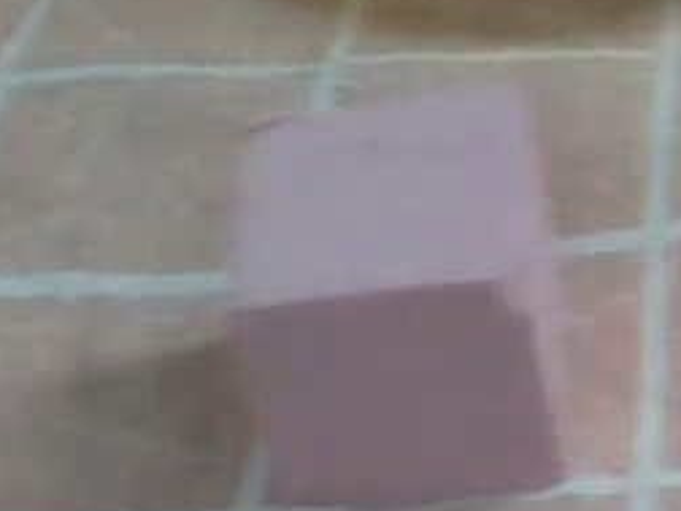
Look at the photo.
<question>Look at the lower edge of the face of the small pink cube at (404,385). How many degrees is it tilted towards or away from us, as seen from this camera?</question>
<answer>46° away from us.</answer>
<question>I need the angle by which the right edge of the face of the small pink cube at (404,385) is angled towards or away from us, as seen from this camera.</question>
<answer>4° towards us.</answer>
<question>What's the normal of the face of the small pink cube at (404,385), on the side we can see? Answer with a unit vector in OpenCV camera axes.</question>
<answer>[-0.07, 0.68, -0.73]</answer>
